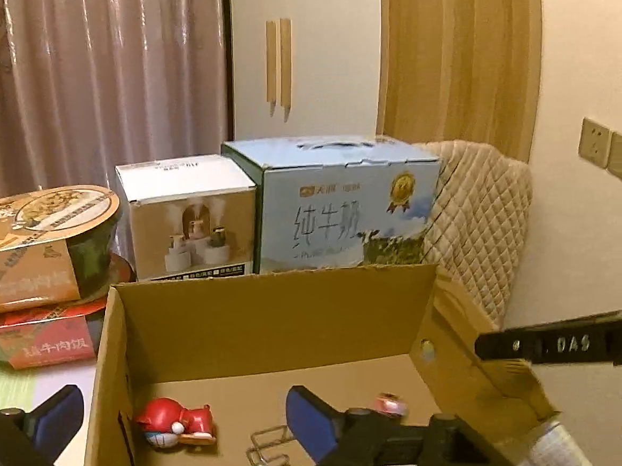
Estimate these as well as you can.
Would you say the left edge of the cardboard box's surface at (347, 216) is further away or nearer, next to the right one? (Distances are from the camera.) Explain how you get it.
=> Normal (right, down, forward): x=0.52, y=0.42, z=-0.75
Result: Nearer.
